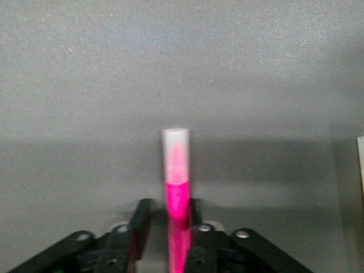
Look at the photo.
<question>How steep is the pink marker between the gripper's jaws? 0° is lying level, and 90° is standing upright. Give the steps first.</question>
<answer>Ends: upper x=174, y=129; lower x=180, y=272
Axis, lower to upper (right, down, forward): x=-0.03, y=-0.99, z=-0.11
Up: x=0.03, y=0.18, z=-0.98
Result: 4 degrees</answer>
